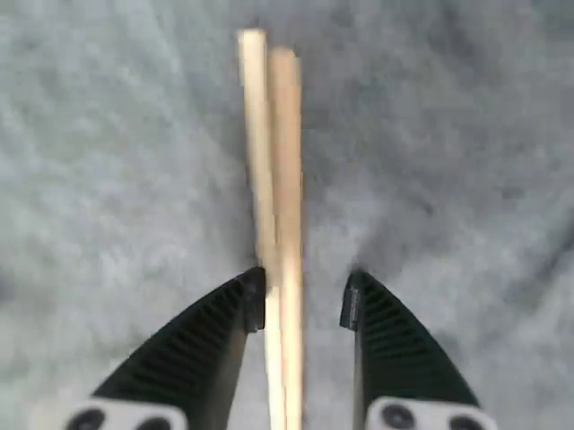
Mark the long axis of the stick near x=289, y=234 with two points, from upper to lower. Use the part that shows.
x=284, y=47 and x=295, y=429
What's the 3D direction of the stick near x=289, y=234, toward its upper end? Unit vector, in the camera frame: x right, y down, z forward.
[-0.03, -0.90, -0.44]
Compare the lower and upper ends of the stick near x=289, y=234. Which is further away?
lower
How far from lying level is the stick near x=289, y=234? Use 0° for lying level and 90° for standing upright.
0 degrees
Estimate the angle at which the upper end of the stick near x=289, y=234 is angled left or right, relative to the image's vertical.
2 degrees left
